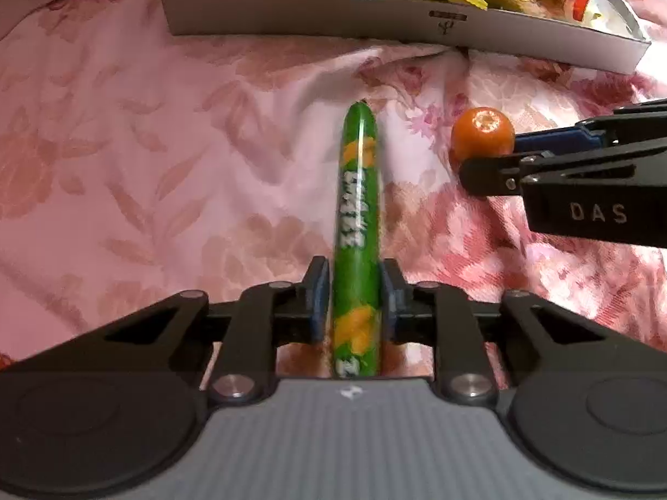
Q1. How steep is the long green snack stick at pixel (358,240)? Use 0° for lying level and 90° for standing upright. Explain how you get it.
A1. Ends: upper (361,101); lower (354,378)
Axis, lower to upper (right, down, forward): x=0.06, y=-0.86, z=0.51
Up: x=0.12, y=-0.38, z=-0.92
Result: 7 deg

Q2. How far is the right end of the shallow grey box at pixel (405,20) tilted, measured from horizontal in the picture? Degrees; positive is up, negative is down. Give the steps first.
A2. Ends: right (646,65); left (159,15)
Result: -6

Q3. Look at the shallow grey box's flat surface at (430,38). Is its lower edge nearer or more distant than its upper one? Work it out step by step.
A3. Normal (right, down, forward): x=-0.02, y=0.95, z=-0.31
Result: more distant

